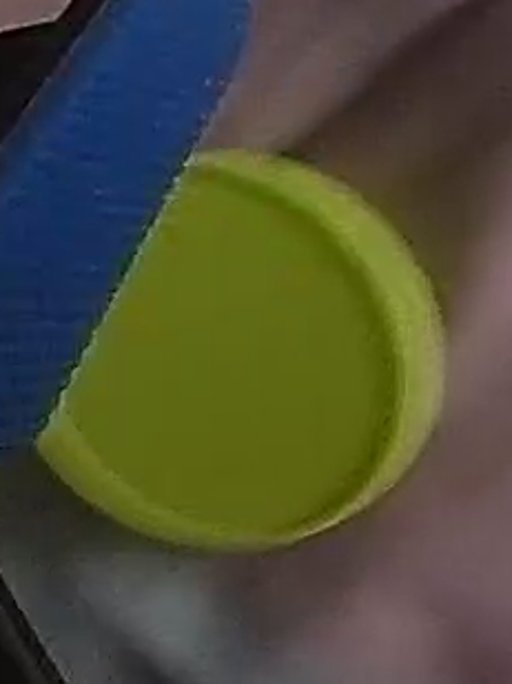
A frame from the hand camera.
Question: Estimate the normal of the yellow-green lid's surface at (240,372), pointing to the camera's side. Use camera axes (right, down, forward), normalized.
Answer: x=-0.10, y=0.09, z=-0.99

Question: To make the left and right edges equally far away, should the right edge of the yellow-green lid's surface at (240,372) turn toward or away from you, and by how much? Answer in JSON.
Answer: {"turn": "away", "degrees": 7}

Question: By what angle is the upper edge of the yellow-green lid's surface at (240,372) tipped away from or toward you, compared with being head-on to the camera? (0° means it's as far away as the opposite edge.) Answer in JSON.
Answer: {"direction": "toward", "degrees": 6}

